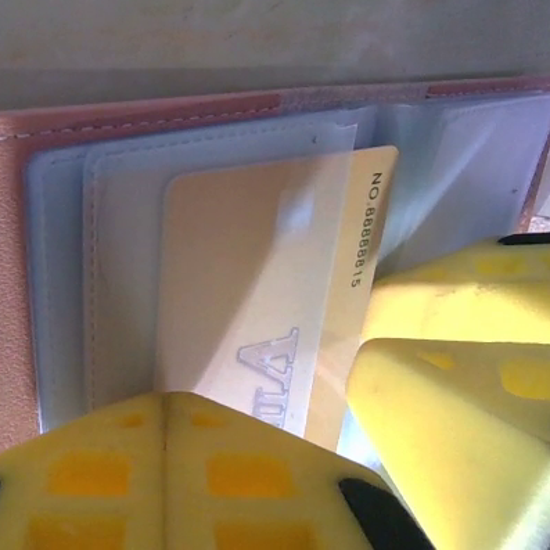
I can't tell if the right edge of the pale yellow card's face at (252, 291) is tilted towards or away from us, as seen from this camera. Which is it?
Away from us
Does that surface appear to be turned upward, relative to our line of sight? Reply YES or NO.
NO
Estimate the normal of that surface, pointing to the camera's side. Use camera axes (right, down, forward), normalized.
x=0.66, y=0.39, z=-0.65
